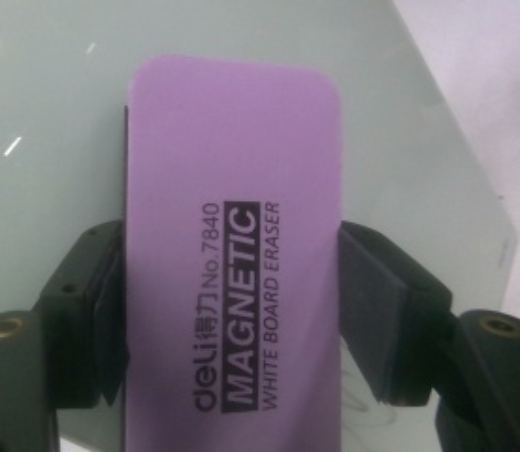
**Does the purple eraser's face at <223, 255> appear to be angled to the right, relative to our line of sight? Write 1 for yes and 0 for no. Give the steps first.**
Normal (right, down, forward): x=0.31, y=-0.14, z=-0.94
Result: 1

